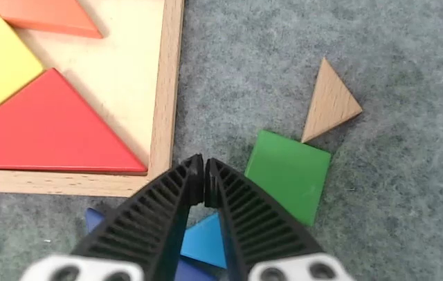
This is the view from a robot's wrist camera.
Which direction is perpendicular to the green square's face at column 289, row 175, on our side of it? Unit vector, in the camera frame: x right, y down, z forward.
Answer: [0.01, -0.20, -0.98]
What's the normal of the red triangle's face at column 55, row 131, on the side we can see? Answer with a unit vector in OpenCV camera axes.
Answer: [0.07, -0.17, -0.98]
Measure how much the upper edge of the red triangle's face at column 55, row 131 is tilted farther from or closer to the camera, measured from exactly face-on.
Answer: 13° farther
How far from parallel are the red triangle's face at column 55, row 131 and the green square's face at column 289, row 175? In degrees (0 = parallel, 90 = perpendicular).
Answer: 4°
